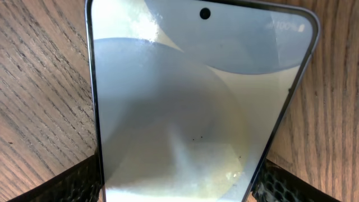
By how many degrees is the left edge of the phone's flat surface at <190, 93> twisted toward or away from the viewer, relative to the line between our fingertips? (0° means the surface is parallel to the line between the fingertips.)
Away from the viewer by 1 degree.

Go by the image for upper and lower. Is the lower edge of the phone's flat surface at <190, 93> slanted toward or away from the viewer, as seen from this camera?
Away from the viewer.

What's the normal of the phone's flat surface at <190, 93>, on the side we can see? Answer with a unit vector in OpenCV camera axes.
[-0.02, 0.43, -0.90]

